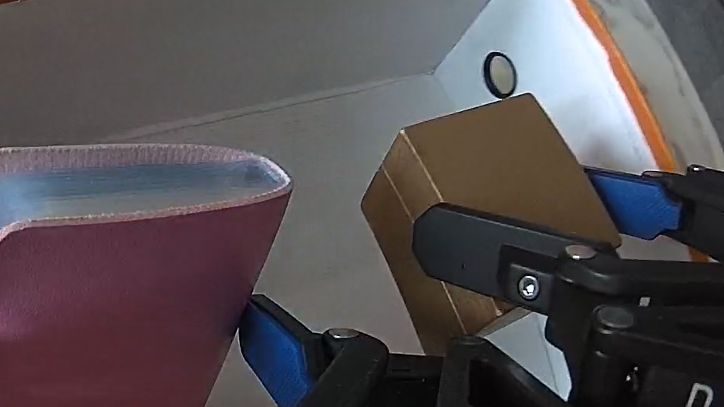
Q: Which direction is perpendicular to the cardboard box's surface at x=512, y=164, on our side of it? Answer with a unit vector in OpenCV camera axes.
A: [0.29, -0.50, -0.82]
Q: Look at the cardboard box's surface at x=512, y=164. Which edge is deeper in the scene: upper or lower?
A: upper
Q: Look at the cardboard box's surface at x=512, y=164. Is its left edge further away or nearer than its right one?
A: nearer
